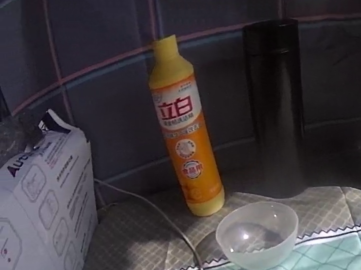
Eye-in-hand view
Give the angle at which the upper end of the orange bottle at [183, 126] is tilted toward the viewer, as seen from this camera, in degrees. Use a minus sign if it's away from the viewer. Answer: 18
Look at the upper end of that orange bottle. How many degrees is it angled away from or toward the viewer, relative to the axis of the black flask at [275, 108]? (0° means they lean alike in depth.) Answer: away by 2 degrees
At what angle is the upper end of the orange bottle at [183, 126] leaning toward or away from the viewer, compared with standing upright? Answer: away by 2 degrees
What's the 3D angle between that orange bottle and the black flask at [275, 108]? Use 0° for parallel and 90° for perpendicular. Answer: 3 degrees
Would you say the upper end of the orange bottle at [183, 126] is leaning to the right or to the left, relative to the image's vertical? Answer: left
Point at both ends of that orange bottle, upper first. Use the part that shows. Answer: [163, 38] and [210, 215]
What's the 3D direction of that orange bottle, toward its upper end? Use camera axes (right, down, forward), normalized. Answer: x=-0.31, y=-0.90, z=-0.31
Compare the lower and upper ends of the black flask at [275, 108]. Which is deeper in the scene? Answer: lower
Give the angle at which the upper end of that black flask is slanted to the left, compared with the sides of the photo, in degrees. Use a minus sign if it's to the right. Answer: 6
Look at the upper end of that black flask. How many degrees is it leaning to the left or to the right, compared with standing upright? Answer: right by 1 degree
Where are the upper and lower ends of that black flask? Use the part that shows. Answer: [269, 21] and [286, 196]
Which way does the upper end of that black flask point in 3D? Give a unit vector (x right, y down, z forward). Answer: x=-0.27, y=-0.90, z=-0.34
